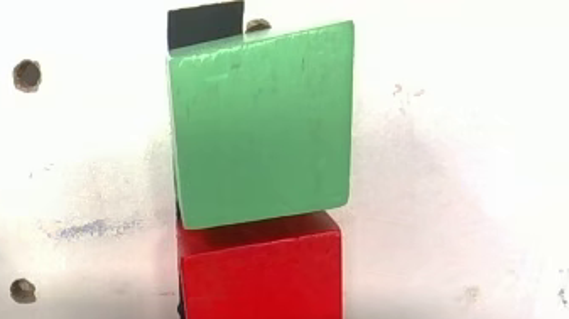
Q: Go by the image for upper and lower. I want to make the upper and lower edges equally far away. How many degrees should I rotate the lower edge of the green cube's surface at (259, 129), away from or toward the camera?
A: turn it toward the camera by 7°
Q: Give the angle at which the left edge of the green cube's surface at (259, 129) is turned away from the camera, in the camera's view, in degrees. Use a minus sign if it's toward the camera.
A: -8
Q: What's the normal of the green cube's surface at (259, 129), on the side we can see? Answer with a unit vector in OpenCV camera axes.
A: [0.17, 0.17, -0.97]
